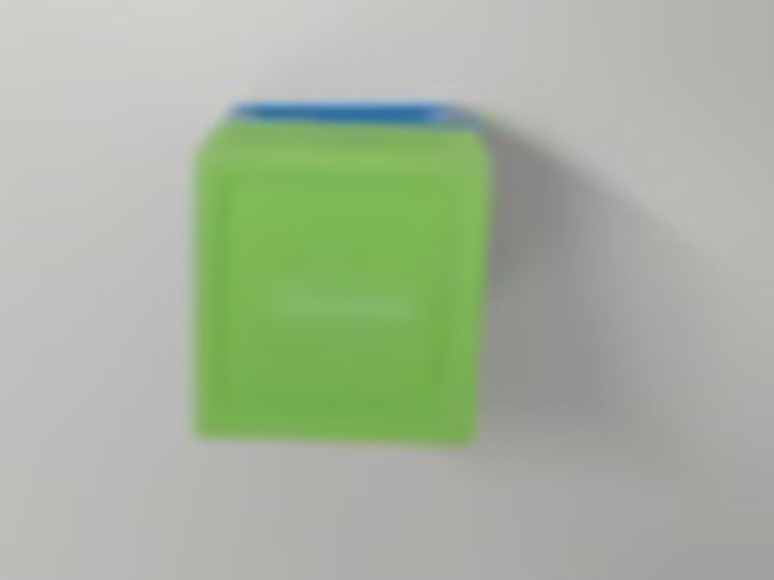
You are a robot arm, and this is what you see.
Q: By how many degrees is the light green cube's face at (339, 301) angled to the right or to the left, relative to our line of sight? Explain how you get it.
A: Normal (right, down, forward): x=0.05, y=0.17, z=-0.98
Result: to the right by 1 deg
